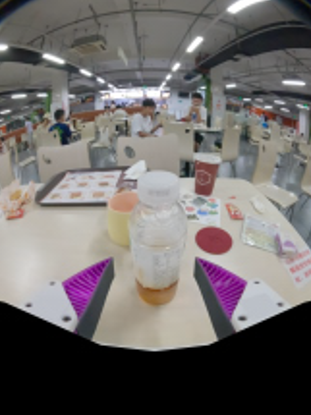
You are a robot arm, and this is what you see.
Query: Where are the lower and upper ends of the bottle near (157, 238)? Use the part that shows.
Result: (154, 304) and (159, 172)
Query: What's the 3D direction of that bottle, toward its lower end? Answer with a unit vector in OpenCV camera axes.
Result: (-0.02, 0.92, 0.40)
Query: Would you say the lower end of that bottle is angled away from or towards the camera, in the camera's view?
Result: away from the camera
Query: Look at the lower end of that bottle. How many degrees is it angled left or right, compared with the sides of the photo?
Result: left by 2°
